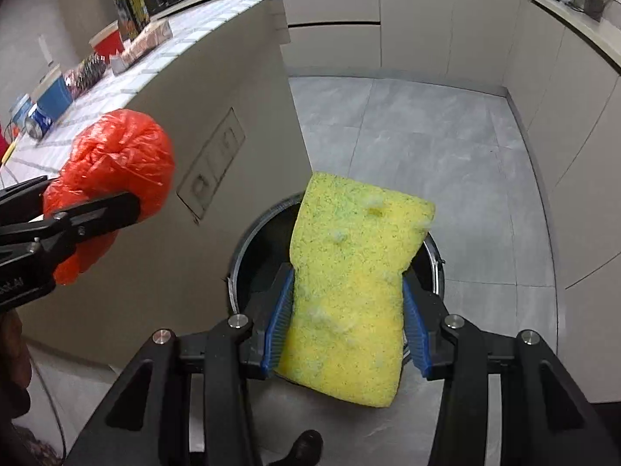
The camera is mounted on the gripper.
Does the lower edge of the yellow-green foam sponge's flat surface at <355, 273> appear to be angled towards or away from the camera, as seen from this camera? towards
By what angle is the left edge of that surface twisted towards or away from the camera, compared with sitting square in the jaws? away by 4°
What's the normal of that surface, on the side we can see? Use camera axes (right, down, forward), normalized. [-0.17, -0.47, -0.87]
